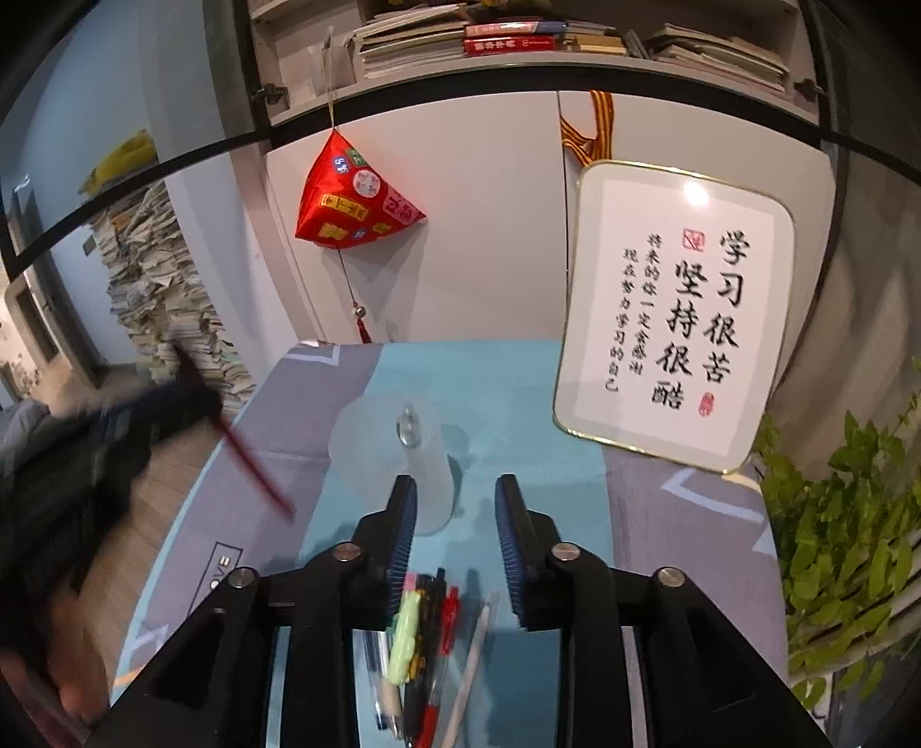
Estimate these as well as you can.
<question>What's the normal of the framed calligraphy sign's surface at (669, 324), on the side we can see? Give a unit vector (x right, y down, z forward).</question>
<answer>(-0.48, 0.23, -0.85)</answer>
